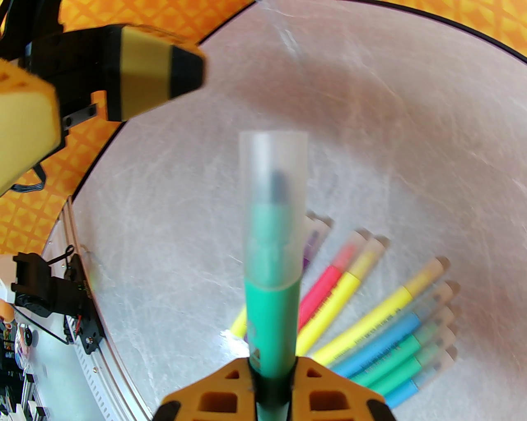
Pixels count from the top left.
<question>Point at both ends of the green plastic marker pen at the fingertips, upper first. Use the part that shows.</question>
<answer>(276,131) and (268,420)</answer>
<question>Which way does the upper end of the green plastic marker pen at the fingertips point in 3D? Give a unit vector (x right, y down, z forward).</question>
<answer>(0.01, -0.97, -0.24)</answer>
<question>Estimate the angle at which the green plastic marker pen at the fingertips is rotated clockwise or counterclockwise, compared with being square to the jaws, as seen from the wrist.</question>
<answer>1 degree clockwise</answer>
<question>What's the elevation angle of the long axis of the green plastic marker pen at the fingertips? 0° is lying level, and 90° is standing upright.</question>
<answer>34 degrees</answer>
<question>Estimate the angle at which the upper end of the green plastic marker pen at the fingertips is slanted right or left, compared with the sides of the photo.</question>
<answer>2 degrees right</answer>
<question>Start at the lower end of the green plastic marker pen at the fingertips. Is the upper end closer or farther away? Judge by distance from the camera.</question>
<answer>Closer</answer>
